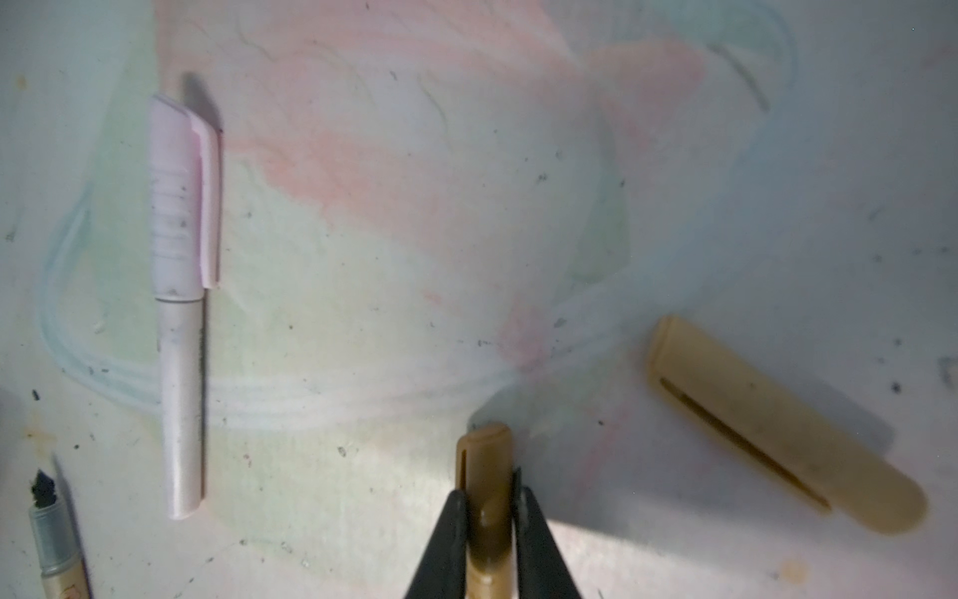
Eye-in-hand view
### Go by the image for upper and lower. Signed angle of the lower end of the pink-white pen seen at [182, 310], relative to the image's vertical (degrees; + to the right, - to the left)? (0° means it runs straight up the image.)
-1

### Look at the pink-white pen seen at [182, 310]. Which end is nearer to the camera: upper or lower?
Upper

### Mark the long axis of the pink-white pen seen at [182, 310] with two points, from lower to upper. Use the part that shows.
[178, 519] and [186, 104]

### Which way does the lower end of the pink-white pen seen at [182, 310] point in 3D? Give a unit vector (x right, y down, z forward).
x=-0.19, y=0.97, z=0.16

